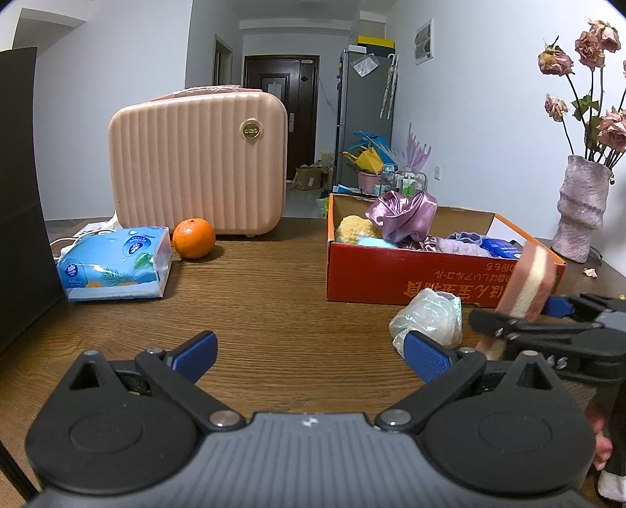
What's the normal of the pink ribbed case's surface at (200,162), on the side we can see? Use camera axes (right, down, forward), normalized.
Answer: [0.06, 0.42, -0.91]
